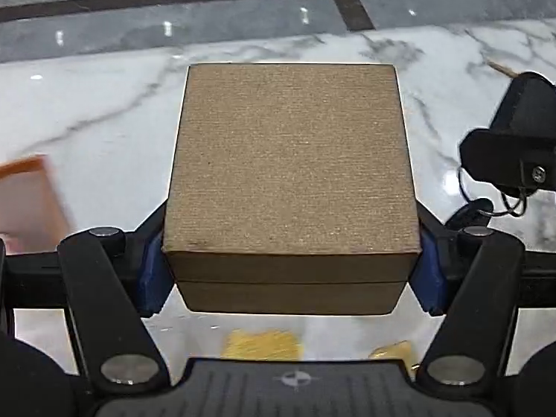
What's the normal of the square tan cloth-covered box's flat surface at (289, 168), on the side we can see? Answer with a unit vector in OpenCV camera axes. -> [-0.02, -0.47, -0.88]
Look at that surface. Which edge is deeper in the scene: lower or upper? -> upper
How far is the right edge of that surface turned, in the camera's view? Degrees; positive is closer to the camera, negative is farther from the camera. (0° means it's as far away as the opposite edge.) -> 0
